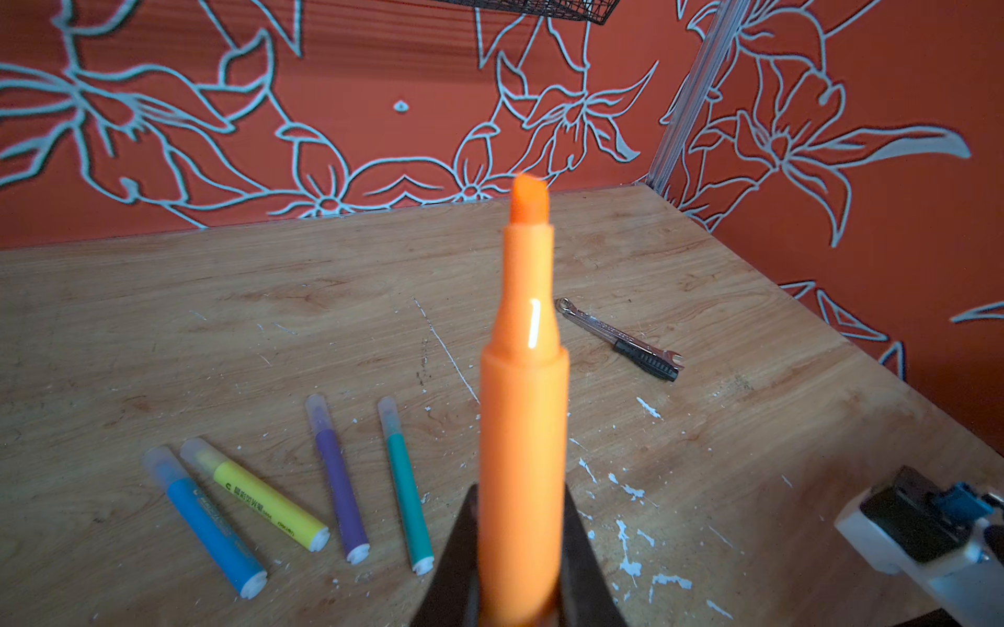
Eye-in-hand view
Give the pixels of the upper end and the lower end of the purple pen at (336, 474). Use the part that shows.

(313, 394) and (362, 561)

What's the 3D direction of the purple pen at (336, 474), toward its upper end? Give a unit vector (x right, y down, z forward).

(-0.54, -0.64, 0.55)

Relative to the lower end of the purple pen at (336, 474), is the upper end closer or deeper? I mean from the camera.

Deeper.

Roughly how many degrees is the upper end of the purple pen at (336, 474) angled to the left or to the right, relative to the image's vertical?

Left by 16 deg.

